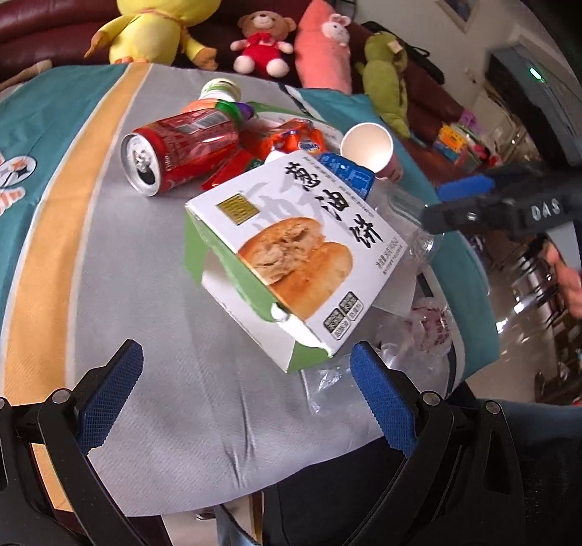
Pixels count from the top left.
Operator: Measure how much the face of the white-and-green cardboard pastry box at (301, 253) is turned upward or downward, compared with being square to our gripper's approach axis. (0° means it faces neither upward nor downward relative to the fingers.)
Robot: Upward by 40 degrees
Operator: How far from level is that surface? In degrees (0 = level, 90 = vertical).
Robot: 9 degrees
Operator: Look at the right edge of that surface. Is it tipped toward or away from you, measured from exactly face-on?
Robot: Away from me
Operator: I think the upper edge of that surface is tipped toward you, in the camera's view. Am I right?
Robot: No
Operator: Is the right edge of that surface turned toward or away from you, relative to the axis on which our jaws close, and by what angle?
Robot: Away from me by 11 degrees
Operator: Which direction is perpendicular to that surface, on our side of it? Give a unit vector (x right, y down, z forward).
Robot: [0.36, -0.41, -0.84]
